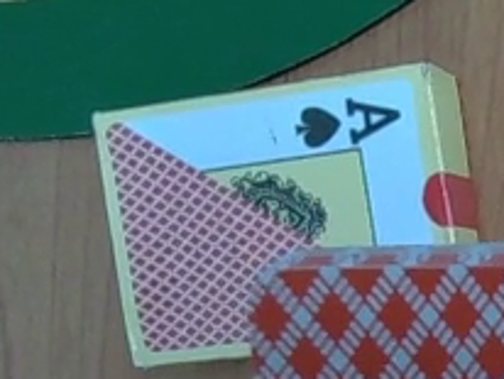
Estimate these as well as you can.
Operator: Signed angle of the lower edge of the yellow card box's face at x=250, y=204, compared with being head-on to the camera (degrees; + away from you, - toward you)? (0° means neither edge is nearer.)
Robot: -4
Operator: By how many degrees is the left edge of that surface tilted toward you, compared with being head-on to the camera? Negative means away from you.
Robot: -35
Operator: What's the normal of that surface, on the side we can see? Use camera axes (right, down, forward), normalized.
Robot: [-0.57, -0.07, -0.82]
